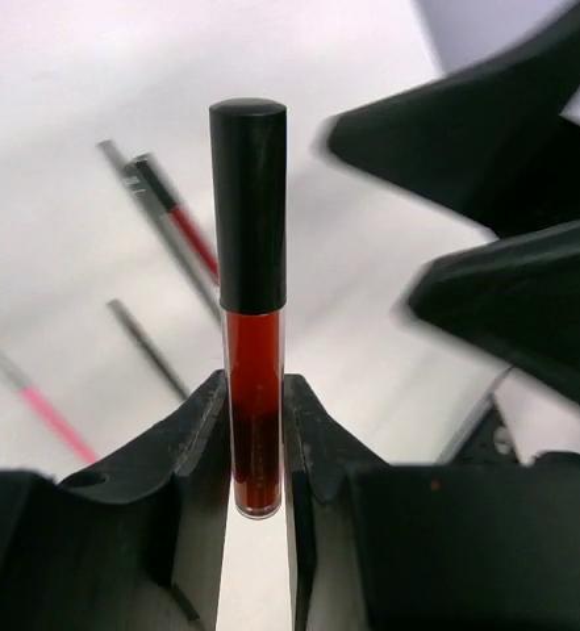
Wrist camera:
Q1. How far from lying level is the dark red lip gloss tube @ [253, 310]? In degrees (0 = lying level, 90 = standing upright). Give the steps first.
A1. Ends: upper [249, 99]; lower [257, 518]
Axis, lower to upper (right, down, forward): [0.02, -0.85, -0.53]
Up: [0.62, -0.07, -0.78]
Result: 29 degrees

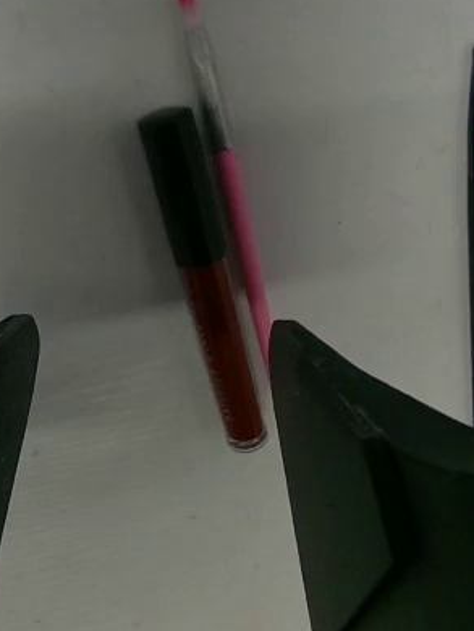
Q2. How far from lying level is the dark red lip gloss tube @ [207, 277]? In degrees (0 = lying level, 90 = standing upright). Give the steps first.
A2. Ends: lower [250, 450]; upper [165, 108]
Axis, upper to lower (right, down, forward): [0.18, 0.81, 0.56]
Up: [0.28, 0.49, -0.83]
Result: 1 degree

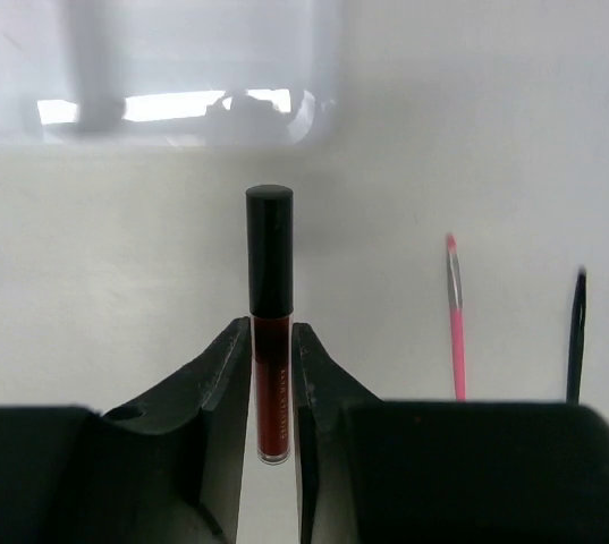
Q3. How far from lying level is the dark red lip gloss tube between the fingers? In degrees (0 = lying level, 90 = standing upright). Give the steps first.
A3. Ends: upper [269, 185]; lower [273, 464]
Axis, lower to upper (right, down, forward): [0.02, -0.90, -0.43]
Up: [0.14, 0.30, -0.94]
Result: 7 degrees

